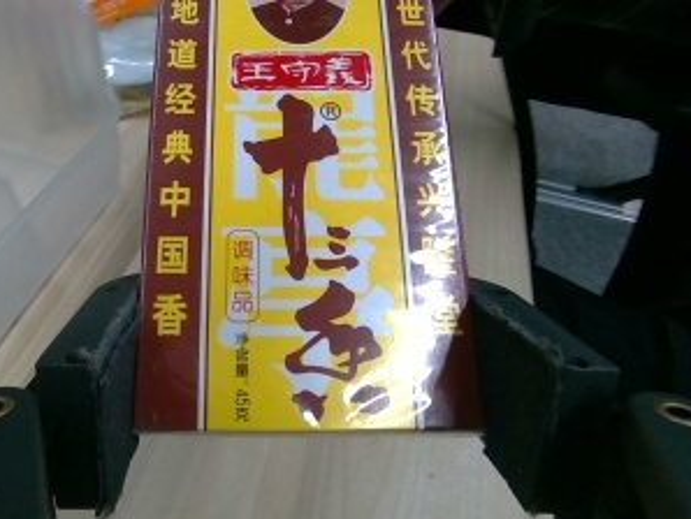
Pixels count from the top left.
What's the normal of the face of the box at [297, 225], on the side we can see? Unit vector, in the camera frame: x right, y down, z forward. x=0.16, y=-0.31, z=-0.94
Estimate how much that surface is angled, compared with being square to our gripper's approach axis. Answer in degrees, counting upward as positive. 34
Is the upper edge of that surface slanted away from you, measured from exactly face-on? yes
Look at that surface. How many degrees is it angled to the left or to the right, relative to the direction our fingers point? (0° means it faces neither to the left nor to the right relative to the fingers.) 0 deg
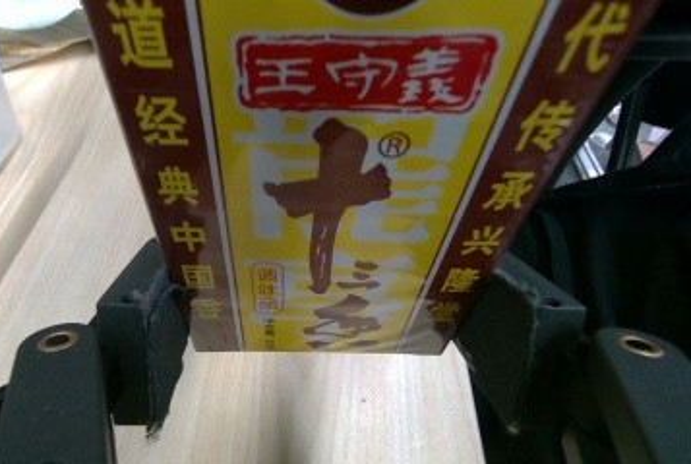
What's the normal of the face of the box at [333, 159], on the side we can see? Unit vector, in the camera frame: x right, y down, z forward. x=0.08, y=0.72, z=-0.69
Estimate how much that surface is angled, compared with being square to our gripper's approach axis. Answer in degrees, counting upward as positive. -28
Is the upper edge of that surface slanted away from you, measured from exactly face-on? no
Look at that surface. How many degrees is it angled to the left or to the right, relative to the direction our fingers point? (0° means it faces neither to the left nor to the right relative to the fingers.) 2 deg to the left
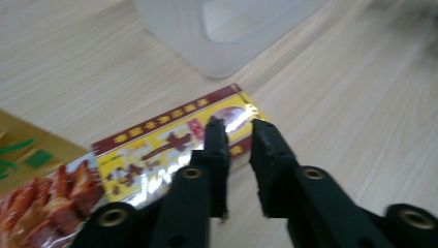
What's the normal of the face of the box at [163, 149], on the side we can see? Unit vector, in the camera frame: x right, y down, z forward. x=0.05, y=-0.51, z=-0.86
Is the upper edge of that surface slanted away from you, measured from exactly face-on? yes
